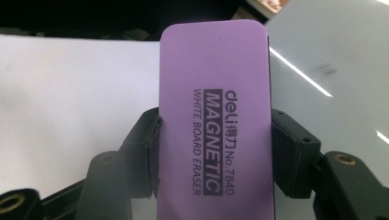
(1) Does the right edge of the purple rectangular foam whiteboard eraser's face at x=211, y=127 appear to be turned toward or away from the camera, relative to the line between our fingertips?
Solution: toward
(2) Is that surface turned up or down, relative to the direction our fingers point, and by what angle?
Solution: up by 23 degrees
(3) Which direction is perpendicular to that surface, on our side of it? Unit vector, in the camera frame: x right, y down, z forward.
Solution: x=-0.14, y=-0.09, z=-0.99
